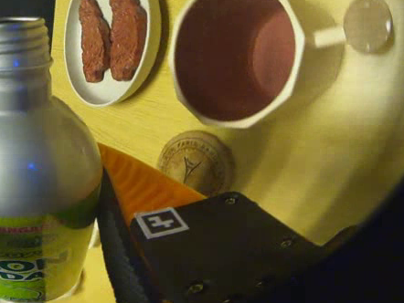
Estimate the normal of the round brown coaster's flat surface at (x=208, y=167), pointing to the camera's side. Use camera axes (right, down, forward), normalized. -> (-0.52, 0.12, -0.85)
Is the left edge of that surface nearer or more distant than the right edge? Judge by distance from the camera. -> more distant
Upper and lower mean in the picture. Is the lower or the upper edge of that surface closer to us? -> the upper edge
